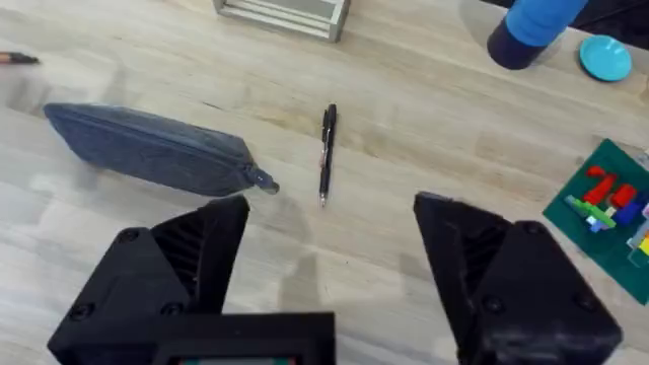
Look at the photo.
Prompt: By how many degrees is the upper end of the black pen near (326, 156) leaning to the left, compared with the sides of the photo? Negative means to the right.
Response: -4

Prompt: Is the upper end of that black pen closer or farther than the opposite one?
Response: farther

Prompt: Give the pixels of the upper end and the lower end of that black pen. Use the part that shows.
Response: (330, 104) and (323, 207)

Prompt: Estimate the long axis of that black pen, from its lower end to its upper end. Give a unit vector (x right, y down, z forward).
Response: [0.07, -0.96, 0.27]

